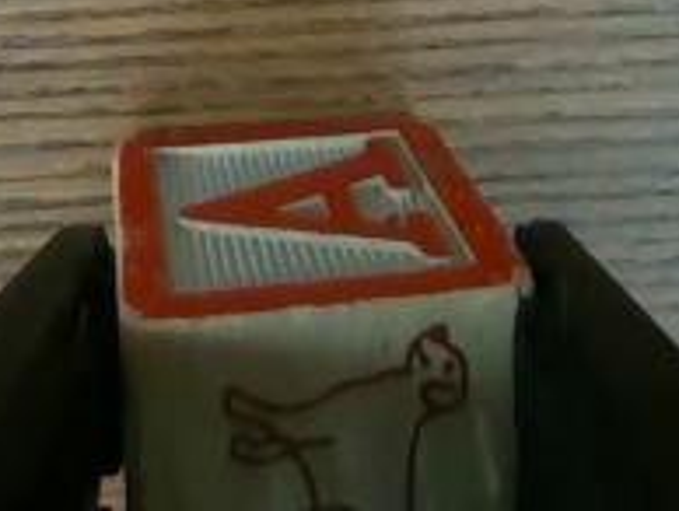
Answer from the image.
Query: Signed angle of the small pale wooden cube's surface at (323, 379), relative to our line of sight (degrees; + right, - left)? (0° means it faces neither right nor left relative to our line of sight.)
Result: 8
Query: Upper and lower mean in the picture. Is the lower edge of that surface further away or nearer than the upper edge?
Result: Further away.
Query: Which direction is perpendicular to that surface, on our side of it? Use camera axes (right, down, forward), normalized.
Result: [0.13, 0.39, -0.91]
